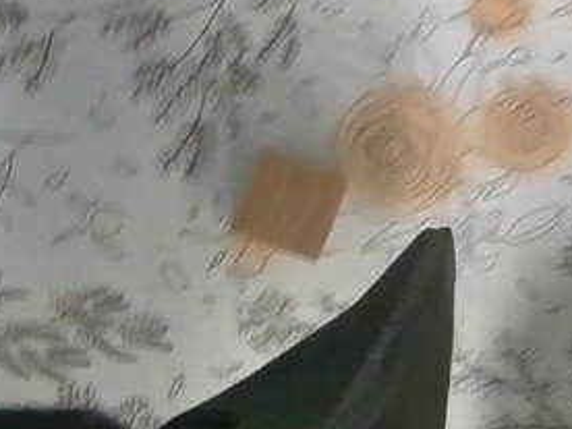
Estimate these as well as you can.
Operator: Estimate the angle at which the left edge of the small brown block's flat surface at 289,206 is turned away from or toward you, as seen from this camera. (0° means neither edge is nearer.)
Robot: 0°
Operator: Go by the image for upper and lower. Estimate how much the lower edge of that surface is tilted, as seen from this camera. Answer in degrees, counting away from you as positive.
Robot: 4
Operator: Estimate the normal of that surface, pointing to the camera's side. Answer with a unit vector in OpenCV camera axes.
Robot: (0.00, 0.08, -1.00)
